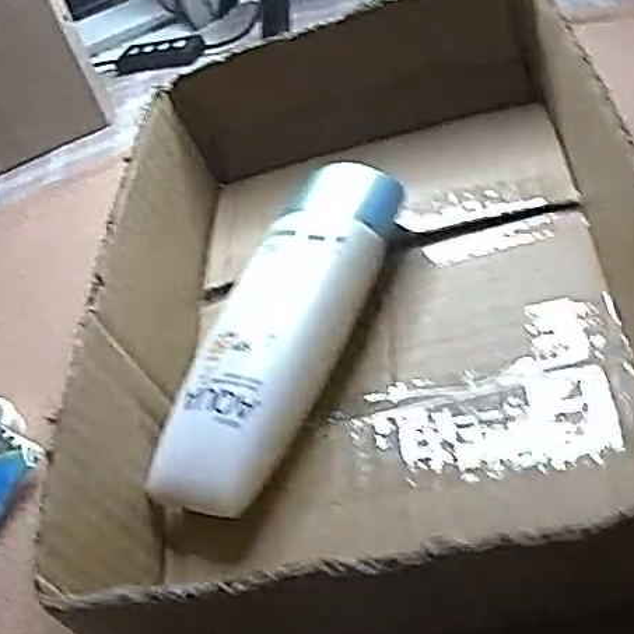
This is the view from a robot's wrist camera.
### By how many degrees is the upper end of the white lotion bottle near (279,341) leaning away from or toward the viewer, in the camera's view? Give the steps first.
Ends: upper (376,168); lower (186,517)
Axis, lower to upper (right, down, forward): (0.40, -0.76, 0.51)
Result: 30 degrees away

